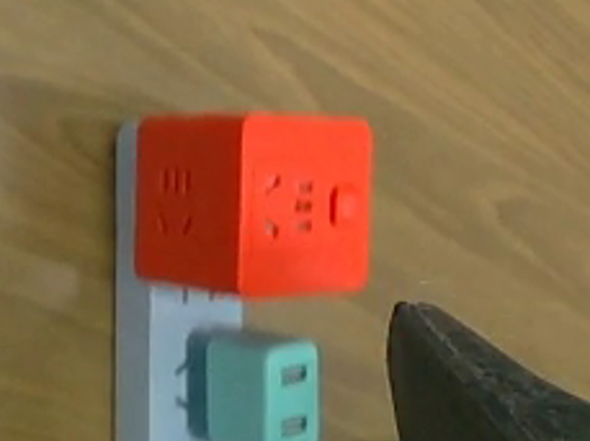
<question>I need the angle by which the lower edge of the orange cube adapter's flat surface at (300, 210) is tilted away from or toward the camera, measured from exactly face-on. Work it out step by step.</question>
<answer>Normal (right, down, forward): x=0.67, y=0.05, z=-0.74
Result: 4° away from the camera.</answer>
